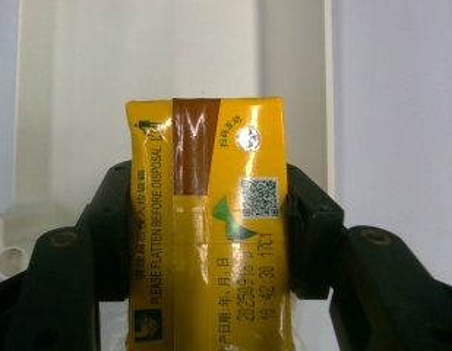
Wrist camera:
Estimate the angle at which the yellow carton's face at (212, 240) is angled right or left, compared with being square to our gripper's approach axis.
right by 2 deg

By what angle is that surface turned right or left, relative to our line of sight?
right by 7 deg

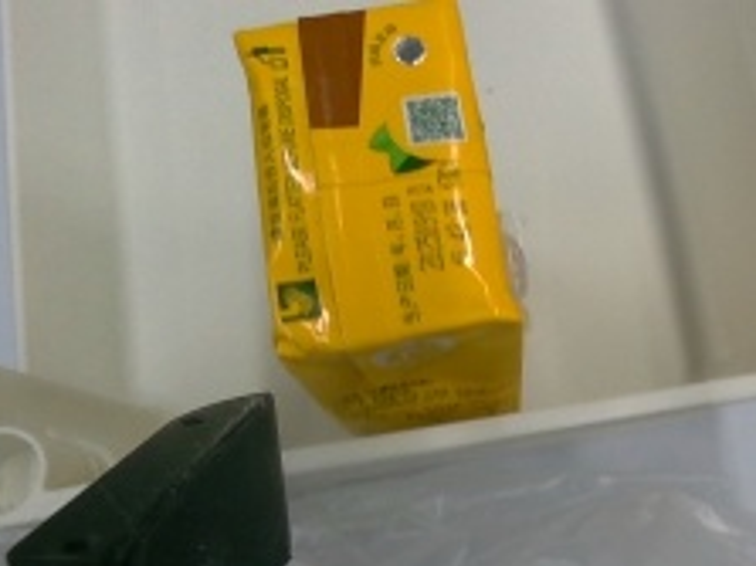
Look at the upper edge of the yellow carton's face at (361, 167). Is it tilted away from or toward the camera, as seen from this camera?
away

